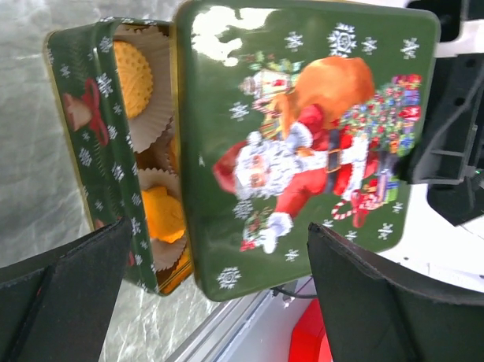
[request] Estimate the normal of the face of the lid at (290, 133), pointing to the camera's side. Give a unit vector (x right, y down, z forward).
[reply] [0.43, 0.25, -0.87]
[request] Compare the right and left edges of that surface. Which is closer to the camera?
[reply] the left edge
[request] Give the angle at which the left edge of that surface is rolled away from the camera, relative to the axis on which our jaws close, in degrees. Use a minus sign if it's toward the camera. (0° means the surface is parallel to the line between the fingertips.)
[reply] -24
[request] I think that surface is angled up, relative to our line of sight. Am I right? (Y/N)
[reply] N
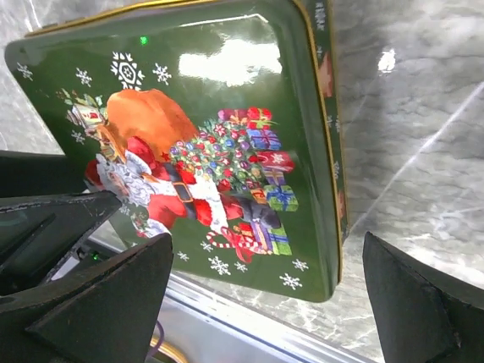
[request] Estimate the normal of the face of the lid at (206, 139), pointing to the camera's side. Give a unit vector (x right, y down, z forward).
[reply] [-0.46, 0.58, -0.68]
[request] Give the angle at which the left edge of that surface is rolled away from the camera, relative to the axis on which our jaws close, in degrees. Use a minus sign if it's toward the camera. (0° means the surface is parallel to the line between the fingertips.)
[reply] 22
